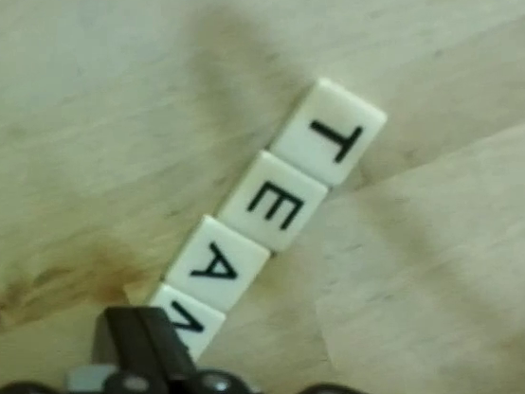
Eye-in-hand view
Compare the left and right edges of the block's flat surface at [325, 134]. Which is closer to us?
Left

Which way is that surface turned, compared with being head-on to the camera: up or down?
Down

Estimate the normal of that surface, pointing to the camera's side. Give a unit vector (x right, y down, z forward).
(0.34, 0.26, -0.90)

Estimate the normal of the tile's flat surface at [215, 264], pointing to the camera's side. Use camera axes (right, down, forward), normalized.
(0.31, 0.25, -0.92)

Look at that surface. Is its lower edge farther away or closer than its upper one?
Farther away

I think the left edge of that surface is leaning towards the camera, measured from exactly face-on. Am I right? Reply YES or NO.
YES

